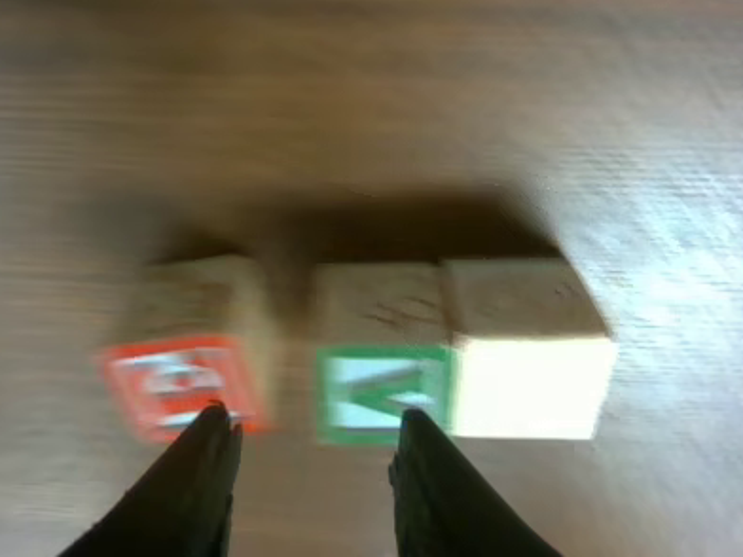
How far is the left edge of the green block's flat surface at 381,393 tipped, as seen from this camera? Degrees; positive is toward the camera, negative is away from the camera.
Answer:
1
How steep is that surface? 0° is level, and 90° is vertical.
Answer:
4 degrees
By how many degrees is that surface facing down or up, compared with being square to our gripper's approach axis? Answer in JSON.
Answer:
{"direction": "none", "degrees": 0}
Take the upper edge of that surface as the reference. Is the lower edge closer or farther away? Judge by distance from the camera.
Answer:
farther away
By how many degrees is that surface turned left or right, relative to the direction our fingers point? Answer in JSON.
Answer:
{"direction": "left", "degrees": 4}
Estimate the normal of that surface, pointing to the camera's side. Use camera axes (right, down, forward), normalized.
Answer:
(0.01, 0.51, -0.86)
